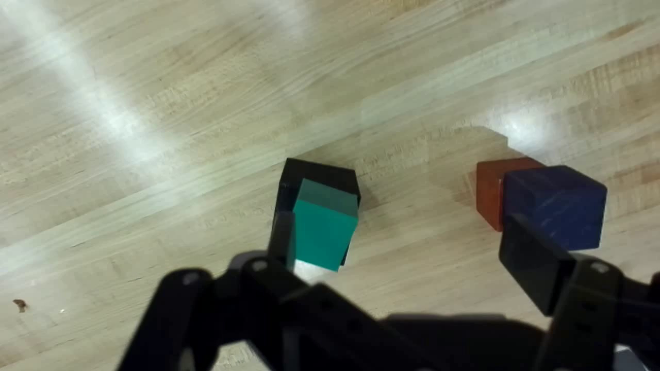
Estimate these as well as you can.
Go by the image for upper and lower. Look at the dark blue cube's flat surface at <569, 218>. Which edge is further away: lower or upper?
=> Lower
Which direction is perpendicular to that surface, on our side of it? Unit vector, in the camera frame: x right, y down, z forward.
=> [0.01, 0.34, -0.94]
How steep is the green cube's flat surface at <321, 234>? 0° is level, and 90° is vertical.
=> 1°
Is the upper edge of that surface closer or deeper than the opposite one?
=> Closer
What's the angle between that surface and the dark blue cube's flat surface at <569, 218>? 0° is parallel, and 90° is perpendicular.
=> 2°
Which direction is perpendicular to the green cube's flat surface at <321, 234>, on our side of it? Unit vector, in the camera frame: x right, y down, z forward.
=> [-0.03, 0.35, -0.94]
